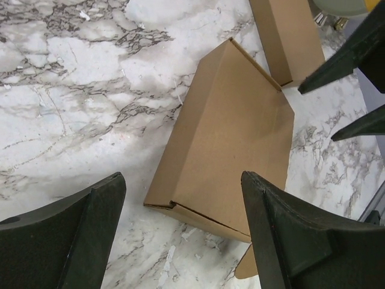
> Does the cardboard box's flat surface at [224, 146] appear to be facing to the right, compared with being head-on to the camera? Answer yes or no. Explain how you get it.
Normal (right, down, forward): (0.59, -0.16, -0.79)
Result: yes
